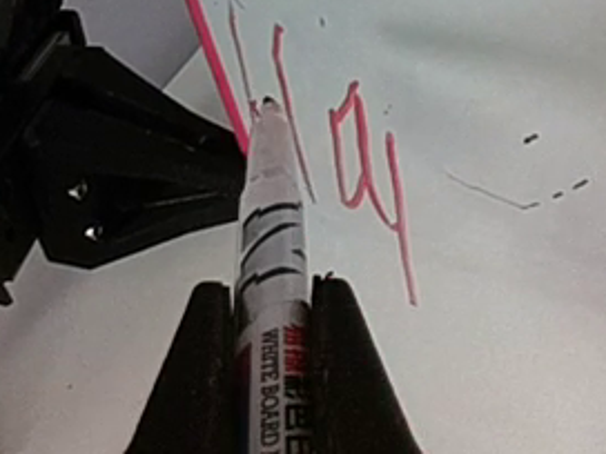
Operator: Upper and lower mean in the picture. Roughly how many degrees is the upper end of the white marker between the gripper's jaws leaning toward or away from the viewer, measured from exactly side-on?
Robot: 58° away
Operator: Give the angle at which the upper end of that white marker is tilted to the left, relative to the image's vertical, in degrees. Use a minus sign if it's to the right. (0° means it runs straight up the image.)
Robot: 1
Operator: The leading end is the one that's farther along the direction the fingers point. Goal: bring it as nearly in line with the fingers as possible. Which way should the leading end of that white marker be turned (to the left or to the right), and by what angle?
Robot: Turn it 1° right
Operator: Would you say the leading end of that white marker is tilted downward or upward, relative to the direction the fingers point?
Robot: Down
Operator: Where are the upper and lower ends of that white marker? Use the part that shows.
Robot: (x=269, y=96) and (x=274, y=453)
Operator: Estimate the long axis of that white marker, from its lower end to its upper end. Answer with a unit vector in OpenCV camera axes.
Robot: x=-0.04, y=-0.55, z=0.84
